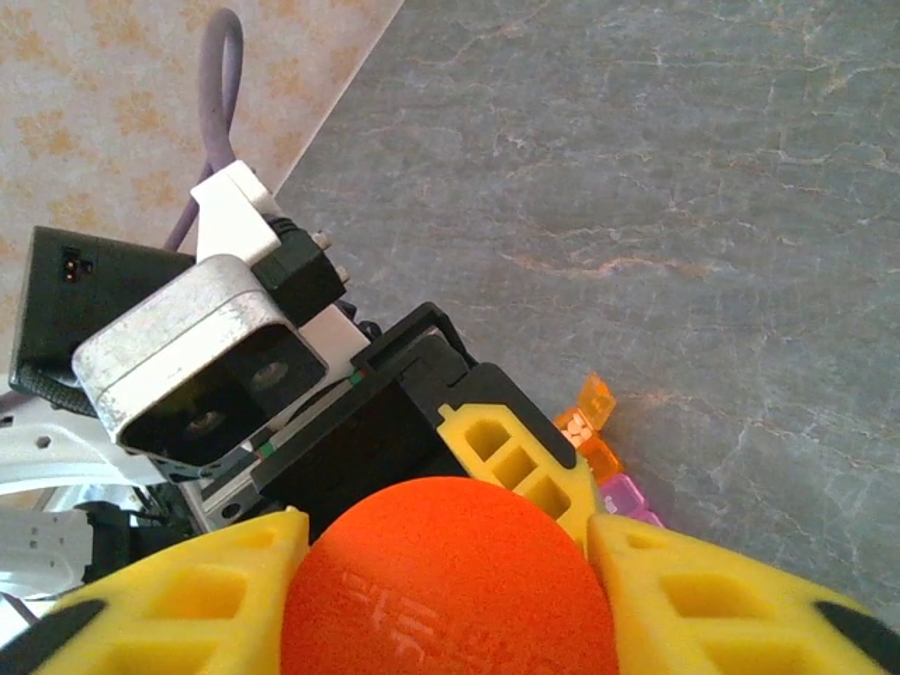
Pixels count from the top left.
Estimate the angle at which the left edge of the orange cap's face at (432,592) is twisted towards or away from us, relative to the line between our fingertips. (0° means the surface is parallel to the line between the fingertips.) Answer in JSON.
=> {"direction": "away", "degrees": 1}
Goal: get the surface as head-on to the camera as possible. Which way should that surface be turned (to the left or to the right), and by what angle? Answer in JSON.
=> {"turn": "right", "degrees": 4}
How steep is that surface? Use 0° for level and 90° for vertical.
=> 36 deg.
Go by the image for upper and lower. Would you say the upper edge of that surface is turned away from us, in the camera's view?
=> Yes.
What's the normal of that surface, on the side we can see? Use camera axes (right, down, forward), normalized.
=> [-0.03, -0.64, -0.77]
